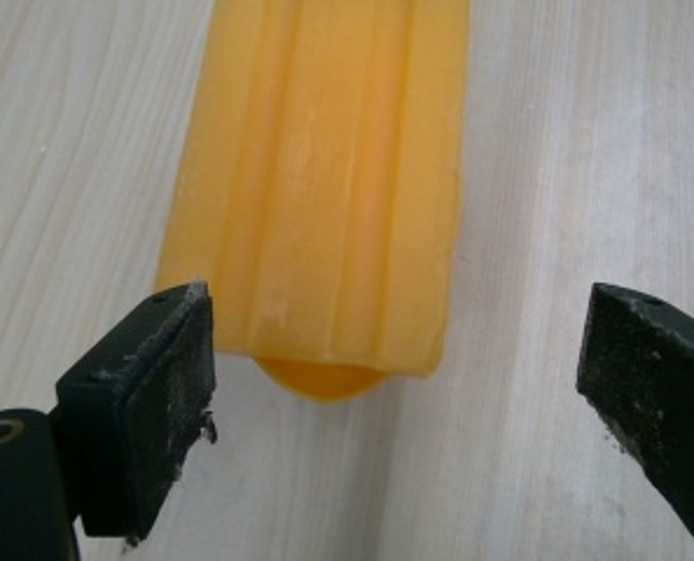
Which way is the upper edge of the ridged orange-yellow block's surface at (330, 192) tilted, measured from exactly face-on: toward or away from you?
Away
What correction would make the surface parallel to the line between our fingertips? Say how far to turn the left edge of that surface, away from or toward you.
Turn it 4° toward me
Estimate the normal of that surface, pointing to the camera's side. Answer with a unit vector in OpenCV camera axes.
(-0.08, -0.20, -0.98)
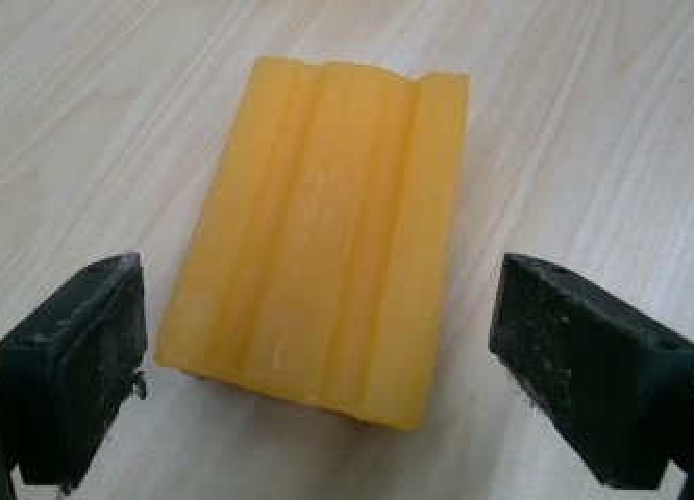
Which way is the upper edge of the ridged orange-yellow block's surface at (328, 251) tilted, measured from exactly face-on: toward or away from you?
Away
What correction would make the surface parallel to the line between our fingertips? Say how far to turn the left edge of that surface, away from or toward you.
Turn it 7° toward me
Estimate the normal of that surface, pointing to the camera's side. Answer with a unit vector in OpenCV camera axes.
(0.02, -0.36, -0.93)
